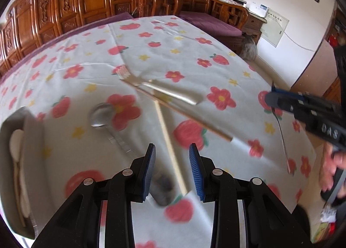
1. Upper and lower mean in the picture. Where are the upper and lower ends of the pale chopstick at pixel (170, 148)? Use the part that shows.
(156, 100) and (185, 195)
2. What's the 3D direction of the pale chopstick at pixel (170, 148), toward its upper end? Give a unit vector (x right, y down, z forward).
(-0.29, -0.85, 0.45)
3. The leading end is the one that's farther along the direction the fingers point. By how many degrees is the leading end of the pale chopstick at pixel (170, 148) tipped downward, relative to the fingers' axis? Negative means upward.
-42
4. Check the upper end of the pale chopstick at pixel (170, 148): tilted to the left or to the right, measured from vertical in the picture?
left
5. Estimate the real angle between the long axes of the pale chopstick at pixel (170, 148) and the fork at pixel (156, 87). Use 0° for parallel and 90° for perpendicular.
50°
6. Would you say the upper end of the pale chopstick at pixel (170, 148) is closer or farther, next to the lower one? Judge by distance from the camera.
farther
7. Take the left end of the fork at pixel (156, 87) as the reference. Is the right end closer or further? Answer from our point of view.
closer
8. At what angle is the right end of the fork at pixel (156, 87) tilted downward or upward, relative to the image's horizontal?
20° down
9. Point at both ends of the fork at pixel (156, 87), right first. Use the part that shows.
(197, 103) and (115, 73)
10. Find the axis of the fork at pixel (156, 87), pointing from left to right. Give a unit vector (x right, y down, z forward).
(0.92, 0.38, -0.12)
